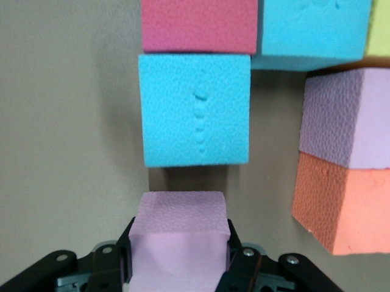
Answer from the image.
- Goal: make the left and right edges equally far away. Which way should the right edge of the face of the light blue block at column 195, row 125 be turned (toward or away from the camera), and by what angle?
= Turn it toward the camera by 5 deg.
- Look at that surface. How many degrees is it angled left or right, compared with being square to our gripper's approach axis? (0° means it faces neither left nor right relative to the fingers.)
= Right by 5 deg.
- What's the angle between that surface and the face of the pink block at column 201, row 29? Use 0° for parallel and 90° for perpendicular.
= 1 deg.
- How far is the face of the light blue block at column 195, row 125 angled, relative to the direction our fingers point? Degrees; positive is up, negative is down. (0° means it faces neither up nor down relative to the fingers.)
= -6
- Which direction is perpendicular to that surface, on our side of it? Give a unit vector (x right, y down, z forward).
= [0.08, 0.17, -0.98]
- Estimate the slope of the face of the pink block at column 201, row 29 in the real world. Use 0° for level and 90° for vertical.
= 1 deg.
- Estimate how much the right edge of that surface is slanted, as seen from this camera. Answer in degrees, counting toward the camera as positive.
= -7
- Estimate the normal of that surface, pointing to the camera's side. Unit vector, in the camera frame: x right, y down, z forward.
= [0.09, 0.17, -0.98]
